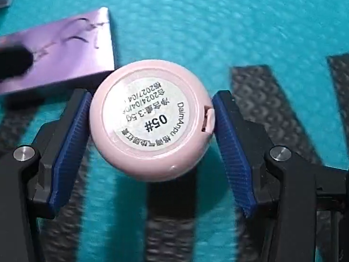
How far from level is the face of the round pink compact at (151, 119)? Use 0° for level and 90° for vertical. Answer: 6°
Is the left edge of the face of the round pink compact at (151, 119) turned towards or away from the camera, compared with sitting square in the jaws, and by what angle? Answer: 6° away
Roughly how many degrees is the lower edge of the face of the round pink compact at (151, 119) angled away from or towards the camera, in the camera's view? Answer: 18° towards
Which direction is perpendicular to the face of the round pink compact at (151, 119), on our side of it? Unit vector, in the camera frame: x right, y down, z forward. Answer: (-0.04, -0.27, -0.96)
